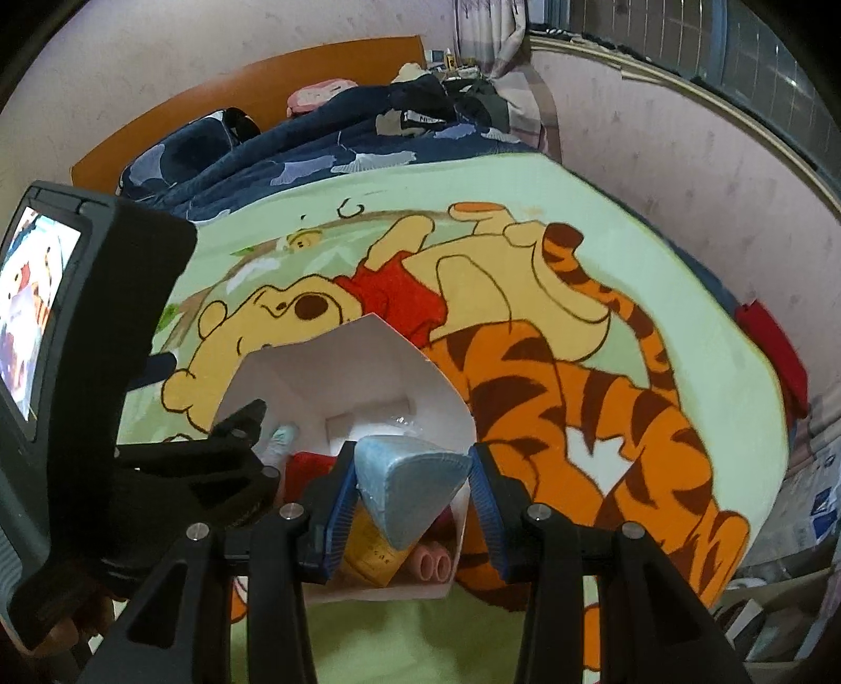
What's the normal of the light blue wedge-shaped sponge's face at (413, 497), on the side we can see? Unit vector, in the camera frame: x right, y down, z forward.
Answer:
x=0.59, y=0.28, z=-0.76
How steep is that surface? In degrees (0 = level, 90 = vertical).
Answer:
64 deg
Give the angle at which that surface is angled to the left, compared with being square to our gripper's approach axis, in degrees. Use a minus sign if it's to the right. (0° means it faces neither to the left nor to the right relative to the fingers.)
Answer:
-35
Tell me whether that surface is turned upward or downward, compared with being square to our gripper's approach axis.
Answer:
Downward
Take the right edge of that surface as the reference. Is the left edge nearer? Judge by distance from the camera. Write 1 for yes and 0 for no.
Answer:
1
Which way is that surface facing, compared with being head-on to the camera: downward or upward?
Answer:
Downward
